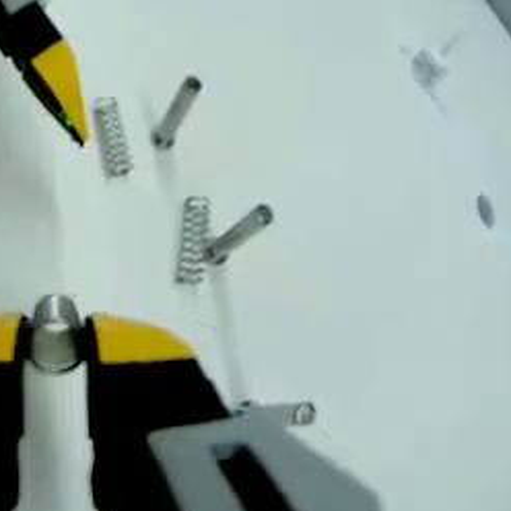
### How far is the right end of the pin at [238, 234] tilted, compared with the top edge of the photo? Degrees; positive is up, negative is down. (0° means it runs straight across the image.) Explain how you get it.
Ends: right [270, 208]; left [206, 260]
Result: 39

